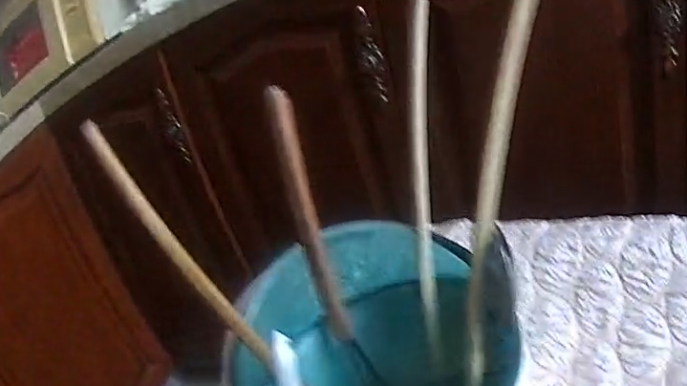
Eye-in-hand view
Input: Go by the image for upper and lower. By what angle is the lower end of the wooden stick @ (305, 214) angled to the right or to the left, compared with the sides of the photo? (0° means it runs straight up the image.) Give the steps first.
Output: Ends: lower (346, 342); upper (276, 83)
Result: right by 15°
